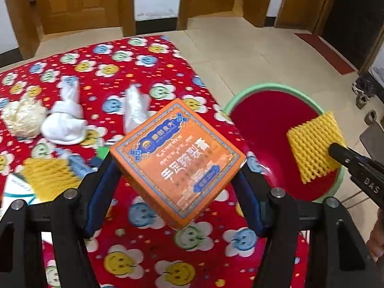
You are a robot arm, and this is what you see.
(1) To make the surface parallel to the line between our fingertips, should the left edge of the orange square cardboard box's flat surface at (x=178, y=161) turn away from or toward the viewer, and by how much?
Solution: Turn it 6 deg away from the viewer.
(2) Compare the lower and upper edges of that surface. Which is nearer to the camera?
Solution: Lower.
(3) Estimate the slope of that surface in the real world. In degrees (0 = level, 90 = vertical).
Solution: 9 deg.
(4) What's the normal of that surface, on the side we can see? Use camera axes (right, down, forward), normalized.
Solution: (0.18, -0.40, -0.90)
